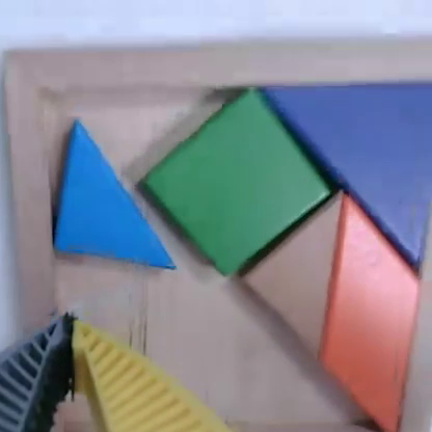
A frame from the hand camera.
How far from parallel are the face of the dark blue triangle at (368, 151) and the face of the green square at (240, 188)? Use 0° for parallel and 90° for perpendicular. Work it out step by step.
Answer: Normal (right, down, forward): (0.24, 0.15, -0.96)
Other normal: (0.21, 0.17, -0.96)
Result: 2 deg
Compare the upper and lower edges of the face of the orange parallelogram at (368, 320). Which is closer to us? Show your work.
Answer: Normal (right, down, forward): (0.25, 0.21, -0.95)
Result: The upper edge
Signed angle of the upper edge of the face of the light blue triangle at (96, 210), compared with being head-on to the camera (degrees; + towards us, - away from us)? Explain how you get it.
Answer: Normal (right, down, forward): (0.20, 0.14, -0.97)
Result: 7
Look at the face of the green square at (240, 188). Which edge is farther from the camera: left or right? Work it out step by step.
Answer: Normal (right, down, forward): (0.21, 0.17, -0.96)
Result: The right edge
